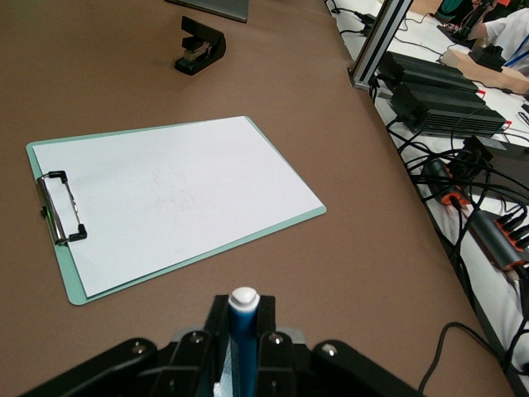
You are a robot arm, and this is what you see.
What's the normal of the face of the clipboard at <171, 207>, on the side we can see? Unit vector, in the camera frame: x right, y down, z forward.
x=0.27, y=-0.67, z=-0.69

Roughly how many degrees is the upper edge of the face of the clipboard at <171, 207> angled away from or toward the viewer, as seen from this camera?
41° away from the viewer

